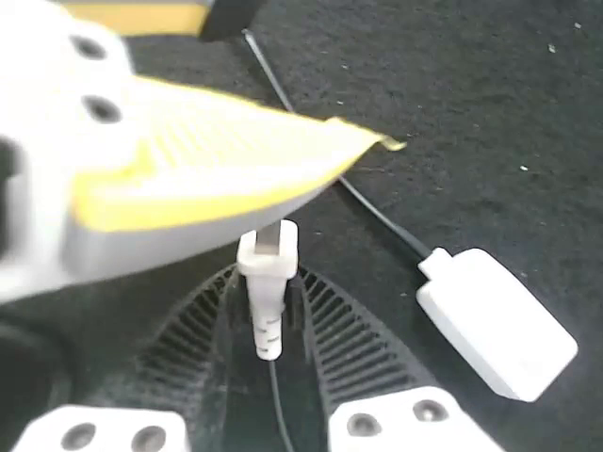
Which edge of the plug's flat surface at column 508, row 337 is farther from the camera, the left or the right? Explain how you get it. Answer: Normal (right, down, forward): [0.08, -0.28, -0.96]
Result: Right
